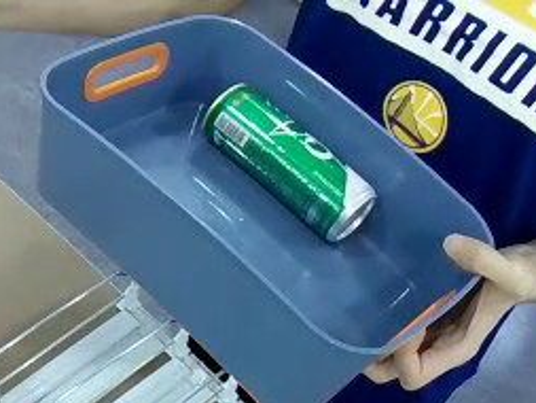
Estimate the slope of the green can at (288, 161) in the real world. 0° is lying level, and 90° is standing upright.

4 degrees.

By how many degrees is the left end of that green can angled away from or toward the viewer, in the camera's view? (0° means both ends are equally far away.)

Away by 19 degrees.

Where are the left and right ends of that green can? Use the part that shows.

(214, 100) and (359, 225)

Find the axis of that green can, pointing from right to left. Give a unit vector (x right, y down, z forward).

x=-0.70, y=-0.64, z=0.31

